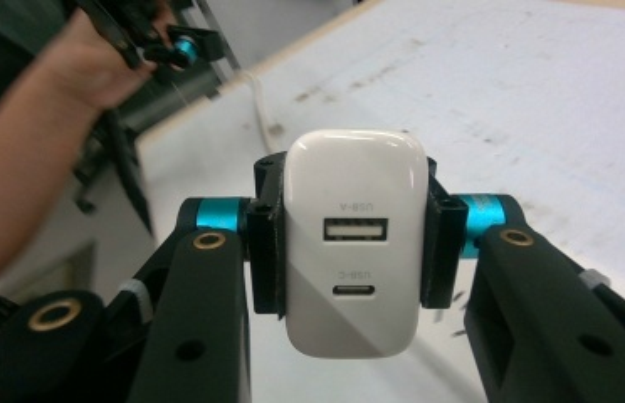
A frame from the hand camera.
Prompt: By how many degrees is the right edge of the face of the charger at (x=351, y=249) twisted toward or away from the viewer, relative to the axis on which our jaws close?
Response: 3° toward the viewer.

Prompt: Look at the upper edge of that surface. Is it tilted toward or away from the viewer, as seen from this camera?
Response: Toward the viewer.

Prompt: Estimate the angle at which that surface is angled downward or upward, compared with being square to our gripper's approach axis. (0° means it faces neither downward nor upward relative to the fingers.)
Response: 6° upward.

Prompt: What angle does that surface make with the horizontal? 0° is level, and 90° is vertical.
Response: 58°.

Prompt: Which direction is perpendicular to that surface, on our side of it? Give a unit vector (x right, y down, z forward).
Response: x=-0.04, y=0.20, z=-0.98

